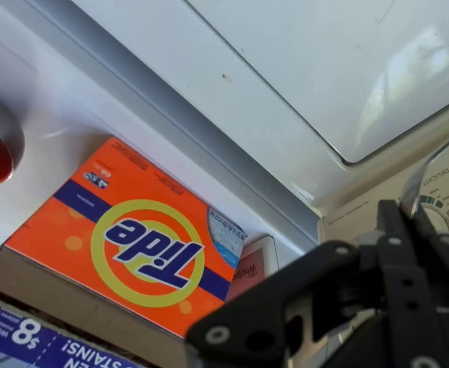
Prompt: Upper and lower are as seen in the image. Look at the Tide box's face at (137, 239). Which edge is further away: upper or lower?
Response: Upper.

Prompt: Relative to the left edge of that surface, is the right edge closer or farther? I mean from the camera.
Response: Farther.

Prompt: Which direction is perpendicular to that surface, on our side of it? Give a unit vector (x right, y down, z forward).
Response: (0.61, -0.46, -0.65)

